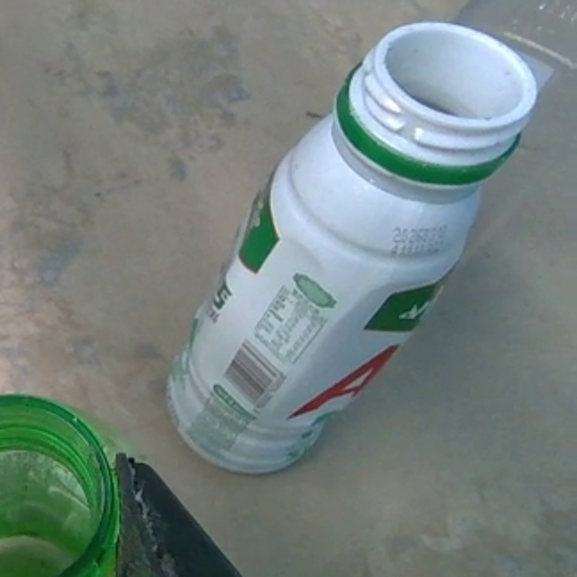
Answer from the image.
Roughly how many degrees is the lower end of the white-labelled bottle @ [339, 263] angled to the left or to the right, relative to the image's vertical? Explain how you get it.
Ends: lower [218, 465]; upper [476, 31]
Result: 31 deg left
